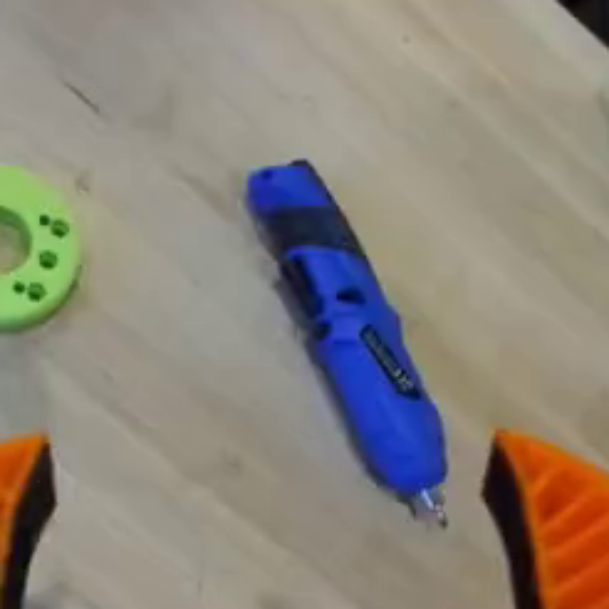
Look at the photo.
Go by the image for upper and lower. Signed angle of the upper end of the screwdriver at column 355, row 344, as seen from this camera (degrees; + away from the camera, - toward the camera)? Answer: 7
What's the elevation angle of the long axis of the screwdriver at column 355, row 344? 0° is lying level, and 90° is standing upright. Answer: 2°.
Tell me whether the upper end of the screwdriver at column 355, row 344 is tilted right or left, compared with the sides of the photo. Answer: Left.
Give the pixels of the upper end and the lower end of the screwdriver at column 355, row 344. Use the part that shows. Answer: column 270, row 162 and column 440, row 525
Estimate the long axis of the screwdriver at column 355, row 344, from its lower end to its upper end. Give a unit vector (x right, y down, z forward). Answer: [-0.42, -0.89, 0.19]
